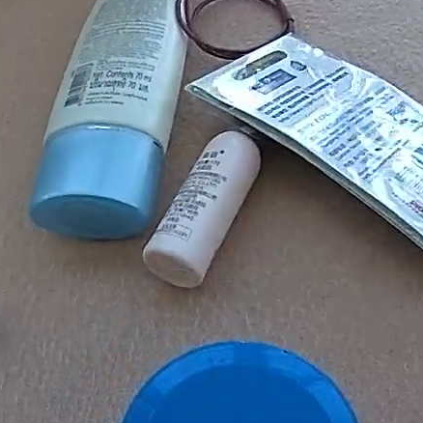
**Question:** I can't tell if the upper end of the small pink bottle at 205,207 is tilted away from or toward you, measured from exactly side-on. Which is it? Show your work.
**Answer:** Ends: upper 245,132; lower 166,283
Axis, lower to upper (right, down, forward): (0.40, -0.77, 0.49)
Result: Away

